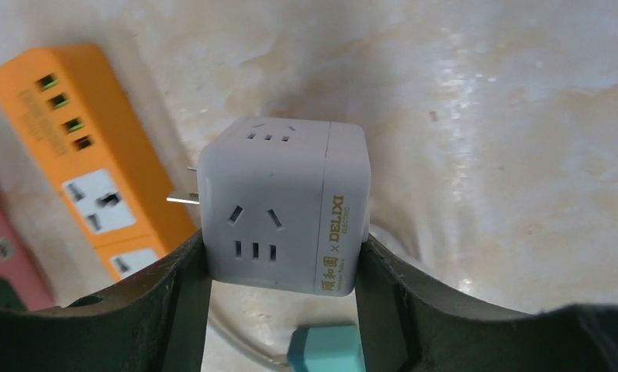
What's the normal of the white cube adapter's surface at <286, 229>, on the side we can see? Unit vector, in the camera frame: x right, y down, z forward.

x=-0.08, y=0.39, z=-0.92

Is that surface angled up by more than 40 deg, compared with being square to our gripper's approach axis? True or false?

false

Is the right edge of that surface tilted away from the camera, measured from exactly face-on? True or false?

false

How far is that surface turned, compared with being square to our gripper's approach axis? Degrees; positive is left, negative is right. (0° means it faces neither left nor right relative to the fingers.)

8

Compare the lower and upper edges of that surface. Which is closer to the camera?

upper

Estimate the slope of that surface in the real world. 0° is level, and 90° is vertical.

5 deg

